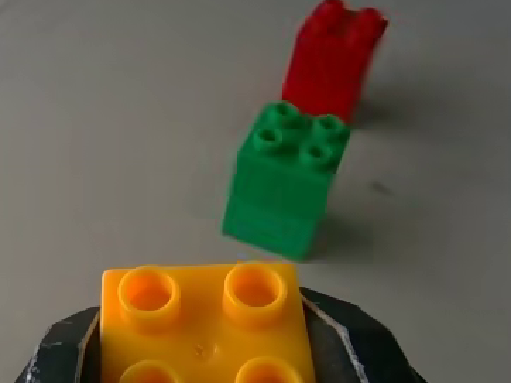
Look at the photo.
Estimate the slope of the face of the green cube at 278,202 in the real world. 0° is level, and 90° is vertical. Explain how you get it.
Normal (right, down, forward): [-0.23, 0.47, -0.85]
Up: [0.15, -0.73, -0.67]
Result: 79°
